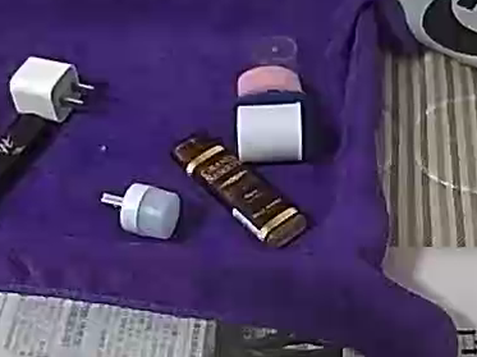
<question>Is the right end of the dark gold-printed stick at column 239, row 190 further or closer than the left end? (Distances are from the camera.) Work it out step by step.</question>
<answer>Ends: right column 297, row 241; left column 181, row 138
Axis, left to right (right, down, forward): x=0.63, y=0.55, z=-0.55
Result: closer</answer>
